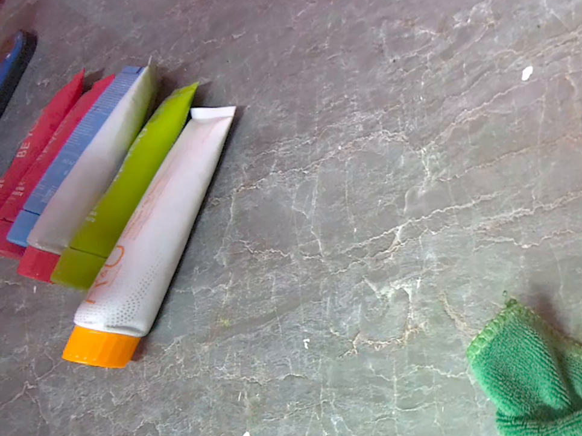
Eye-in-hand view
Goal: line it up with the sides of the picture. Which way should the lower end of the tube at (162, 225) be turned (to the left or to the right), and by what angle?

Turn it to the right by 26 deg.

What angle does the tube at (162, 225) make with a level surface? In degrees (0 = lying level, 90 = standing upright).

7 deg.

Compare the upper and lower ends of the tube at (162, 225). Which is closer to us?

The lower end.

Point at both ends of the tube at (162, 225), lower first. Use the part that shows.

(93, 365) and (223, 100)

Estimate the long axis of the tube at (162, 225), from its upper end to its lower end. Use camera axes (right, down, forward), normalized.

x=-0.34, y=0.89, z=-0.31

